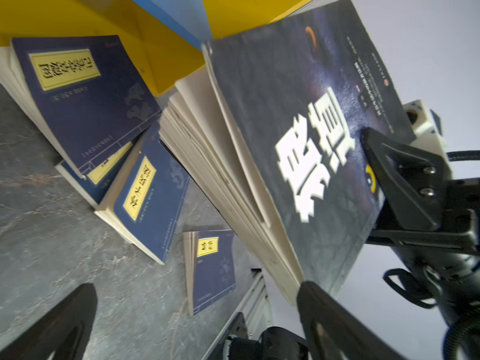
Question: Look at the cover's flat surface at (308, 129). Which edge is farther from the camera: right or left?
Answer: Right

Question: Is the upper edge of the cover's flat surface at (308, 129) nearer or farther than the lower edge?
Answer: Farther

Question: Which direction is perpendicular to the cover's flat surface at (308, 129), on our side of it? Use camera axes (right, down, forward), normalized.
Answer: [0.69, -0.14, -0.71]

